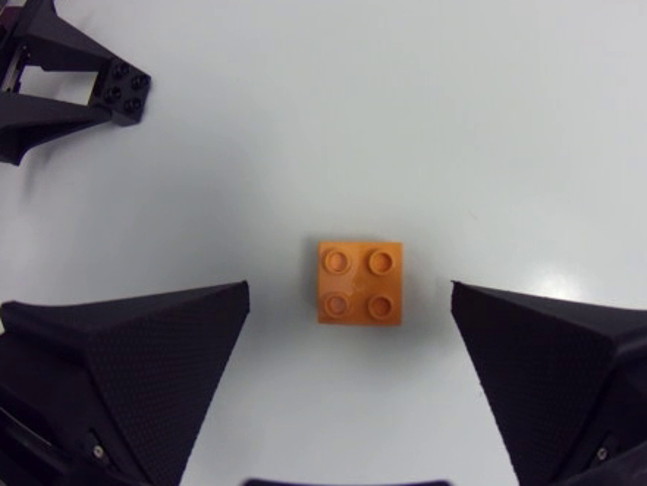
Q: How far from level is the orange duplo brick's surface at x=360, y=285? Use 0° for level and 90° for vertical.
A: 1°
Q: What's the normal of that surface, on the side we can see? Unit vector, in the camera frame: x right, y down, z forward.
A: (-0.20, -0.08, -0.98)
